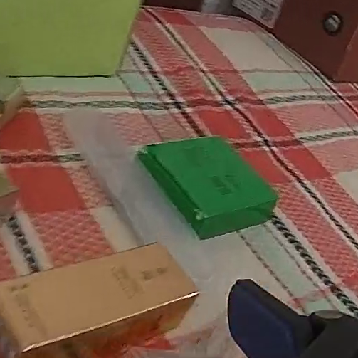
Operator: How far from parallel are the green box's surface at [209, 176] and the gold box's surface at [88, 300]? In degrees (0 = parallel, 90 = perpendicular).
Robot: 1 degree.
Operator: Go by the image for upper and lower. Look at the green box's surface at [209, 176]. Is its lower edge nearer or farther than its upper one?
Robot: Nearer.
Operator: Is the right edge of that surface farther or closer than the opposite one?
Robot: Farther.
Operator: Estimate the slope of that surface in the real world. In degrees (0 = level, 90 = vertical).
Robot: 1 degree.
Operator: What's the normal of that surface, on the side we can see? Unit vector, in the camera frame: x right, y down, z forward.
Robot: [0.35, -0.75, -0.56]
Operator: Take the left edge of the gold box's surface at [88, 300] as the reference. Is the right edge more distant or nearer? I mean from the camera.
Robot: More distant.
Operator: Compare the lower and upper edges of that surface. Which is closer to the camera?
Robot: Lower.
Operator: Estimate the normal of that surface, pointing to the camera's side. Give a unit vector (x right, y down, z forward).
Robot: [0.37, -0.74, -0.56]
